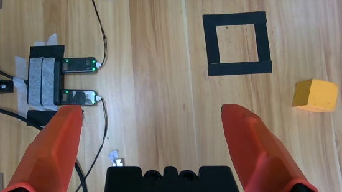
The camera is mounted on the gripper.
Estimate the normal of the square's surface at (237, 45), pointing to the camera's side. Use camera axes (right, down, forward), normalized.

x=0.10, y=-0.10, z=-0.99

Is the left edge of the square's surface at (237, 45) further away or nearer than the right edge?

Nearer.

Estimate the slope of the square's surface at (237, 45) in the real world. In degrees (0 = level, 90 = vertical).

0°.

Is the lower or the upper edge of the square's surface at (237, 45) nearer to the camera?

Lower.

